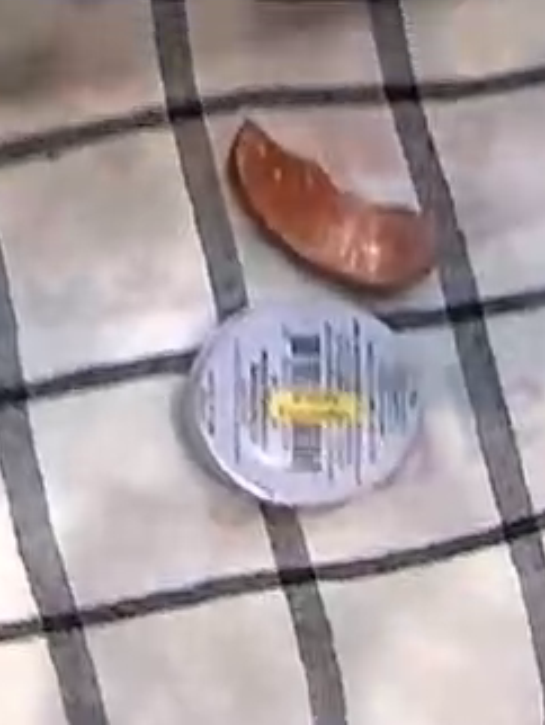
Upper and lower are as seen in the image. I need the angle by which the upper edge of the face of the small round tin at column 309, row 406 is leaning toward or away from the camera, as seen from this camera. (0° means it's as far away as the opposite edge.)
toward the camera by 2 degrees
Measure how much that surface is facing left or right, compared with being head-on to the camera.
right by 13 degrees
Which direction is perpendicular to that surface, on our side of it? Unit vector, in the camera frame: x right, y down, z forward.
[0.20, 0.00, -0.98]
